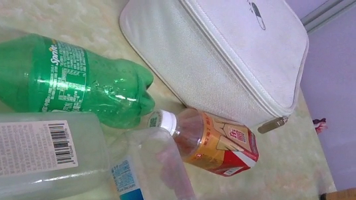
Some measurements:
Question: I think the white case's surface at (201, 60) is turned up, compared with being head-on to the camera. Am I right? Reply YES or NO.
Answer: NO

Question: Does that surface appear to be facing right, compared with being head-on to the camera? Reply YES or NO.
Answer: NO

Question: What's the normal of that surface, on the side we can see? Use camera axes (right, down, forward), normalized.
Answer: x=-0.37, y=0.51, z=-0.78

